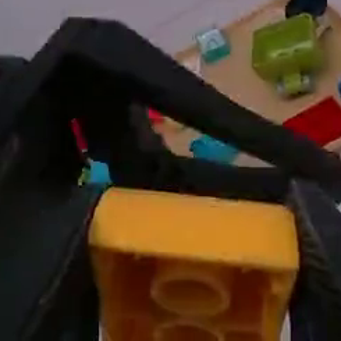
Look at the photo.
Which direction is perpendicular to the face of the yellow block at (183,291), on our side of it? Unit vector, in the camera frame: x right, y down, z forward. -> [-0.09, 0.73, -0.67]
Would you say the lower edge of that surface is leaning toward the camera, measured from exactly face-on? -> no
